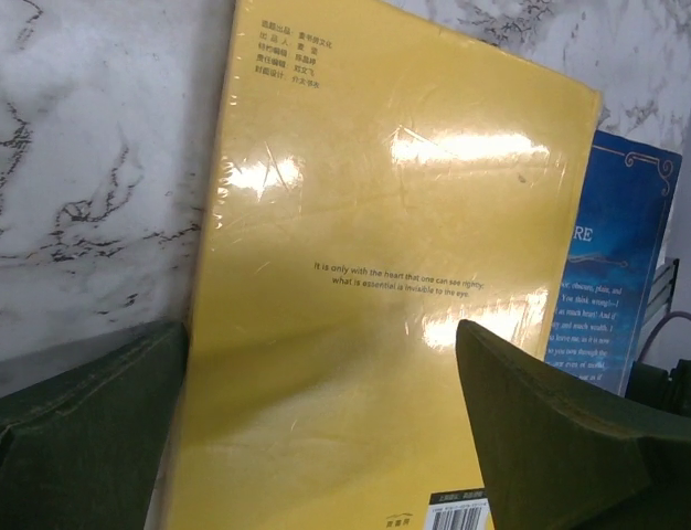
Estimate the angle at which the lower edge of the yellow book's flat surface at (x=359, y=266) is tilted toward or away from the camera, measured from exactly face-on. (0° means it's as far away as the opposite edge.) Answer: 10° away
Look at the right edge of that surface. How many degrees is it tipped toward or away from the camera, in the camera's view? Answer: 26° away
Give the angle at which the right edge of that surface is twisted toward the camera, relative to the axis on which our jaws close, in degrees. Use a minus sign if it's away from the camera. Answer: -24
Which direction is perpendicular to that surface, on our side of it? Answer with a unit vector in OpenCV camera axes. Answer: x=0.41, y=0.15, z=-0.90
